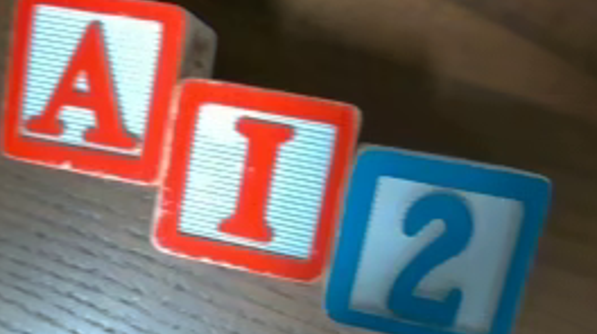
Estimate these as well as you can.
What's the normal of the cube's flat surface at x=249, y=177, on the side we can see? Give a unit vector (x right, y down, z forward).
x=-0.07, y=0.05, z=-1.00
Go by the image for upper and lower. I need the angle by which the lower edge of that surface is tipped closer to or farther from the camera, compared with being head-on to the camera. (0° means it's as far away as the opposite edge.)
Farther by 3 degrees.
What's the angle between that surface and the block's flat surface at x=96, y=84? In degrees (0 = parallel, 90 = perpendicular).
1 degree.
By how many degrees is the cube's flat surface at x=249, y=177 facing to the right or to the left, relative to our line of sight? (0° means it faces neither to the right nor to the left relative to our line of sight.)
Left by 8 degrees.
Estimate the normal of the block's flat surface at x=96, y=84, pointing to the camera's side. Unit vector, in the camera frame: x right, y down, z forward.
x=-0.06, y=0.03, z=-1.00
